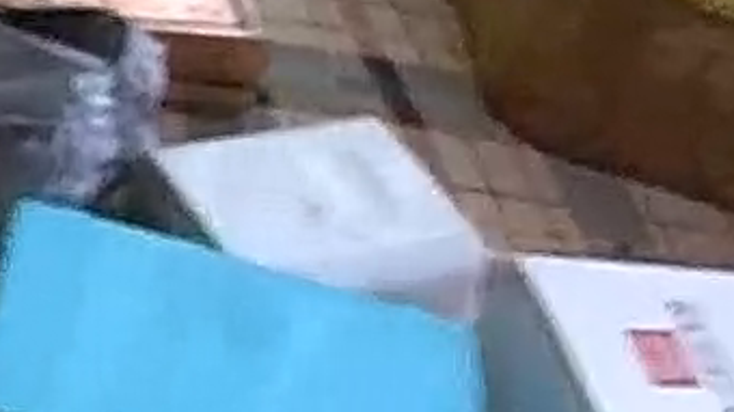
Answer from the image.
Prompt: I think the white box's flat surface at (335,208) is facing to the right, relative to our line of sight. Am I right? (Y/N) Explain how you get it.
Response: Normal (right, down, forward): [0.33, -0.75, -0.57]
Result: Y

